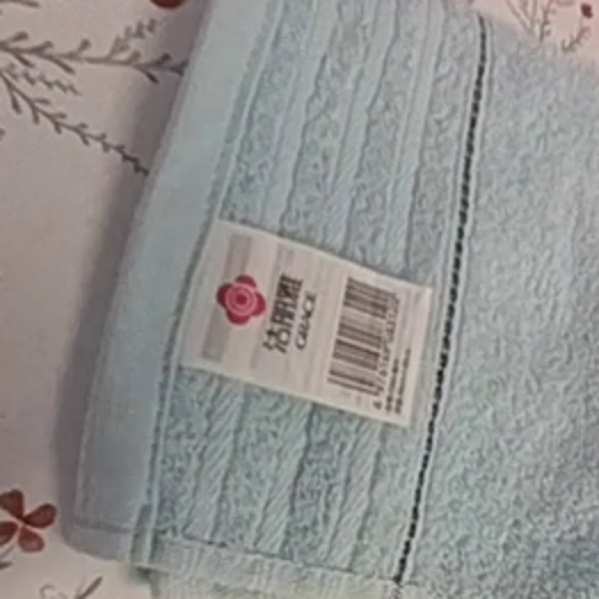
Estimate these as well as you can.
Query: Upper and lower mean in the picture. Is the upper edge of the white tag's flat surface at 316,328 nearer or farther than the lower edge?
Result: Farther
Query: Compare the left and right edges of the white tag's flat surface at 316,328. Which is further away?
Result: Right
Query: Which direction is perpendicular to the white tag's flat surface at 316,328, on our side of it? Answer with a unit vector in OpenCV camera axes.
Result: [0.36, -0.21, -0.91]
